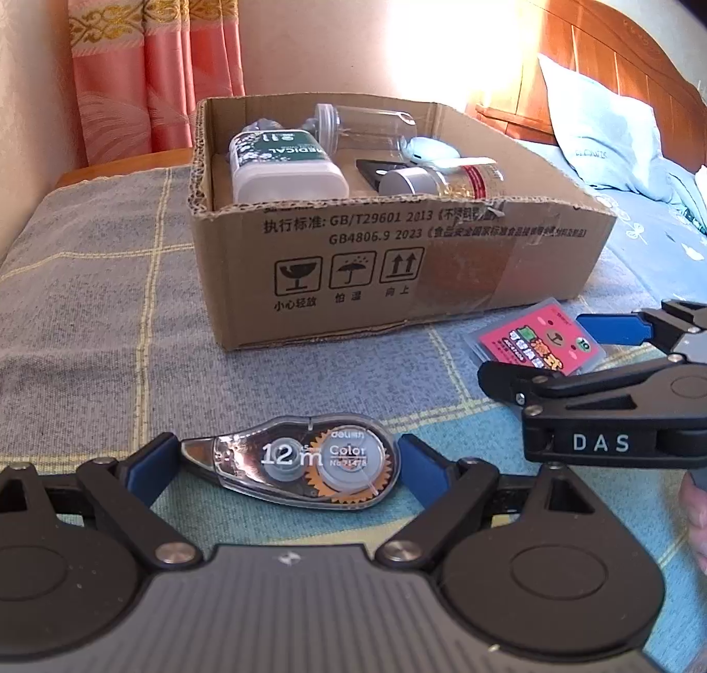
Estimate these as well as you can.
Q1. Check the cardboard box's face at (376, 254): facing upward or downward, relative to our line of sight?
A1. downward

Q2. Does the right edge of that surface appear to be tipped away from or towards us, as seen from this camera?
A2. away from us

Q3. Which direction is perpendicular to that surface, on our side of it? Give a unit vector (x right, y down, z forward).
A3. (0.32, 0.72, -0.62)

